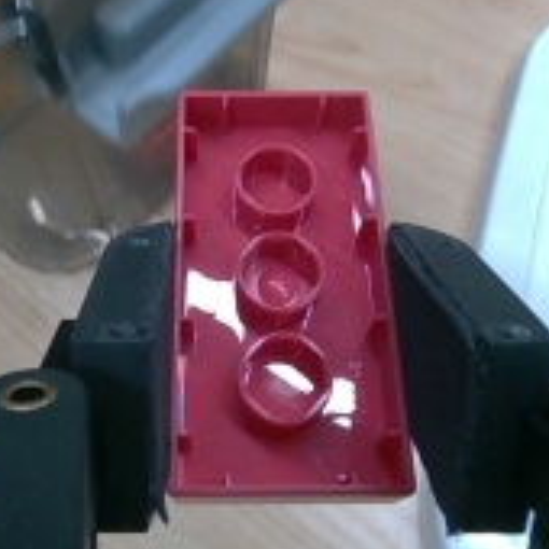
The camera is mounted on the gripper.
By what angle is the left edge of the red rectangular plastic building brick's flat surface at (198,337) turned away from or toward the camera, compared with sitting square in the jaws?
0°
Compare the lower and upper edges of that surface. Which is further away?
upper
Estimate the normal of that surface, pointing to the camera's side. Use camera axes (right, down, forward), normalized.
[0.08, -0.44, -0.89]
